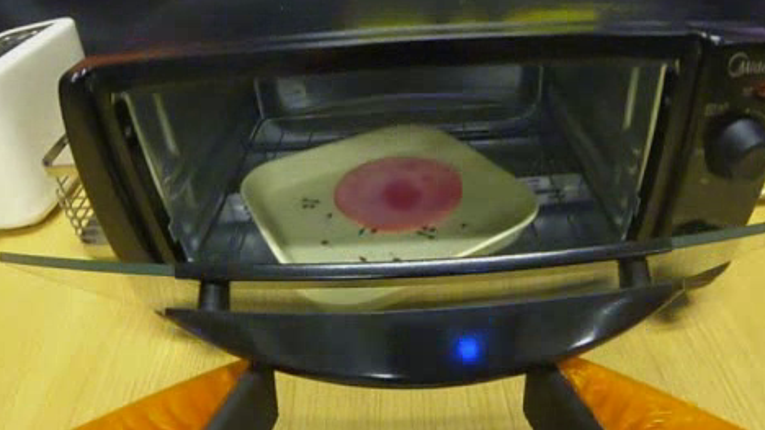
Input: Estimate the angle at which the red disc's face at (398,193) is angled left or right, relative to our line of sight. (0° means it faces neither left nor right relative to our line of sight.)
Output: 5° left
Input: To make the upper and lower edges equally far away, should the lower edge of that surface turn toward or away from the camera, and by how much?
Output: turn it 46° away from the camera
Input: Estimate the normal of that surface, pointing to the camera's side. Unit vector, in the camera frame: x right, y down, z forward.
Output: [-0.08, -0.69, -0.72]
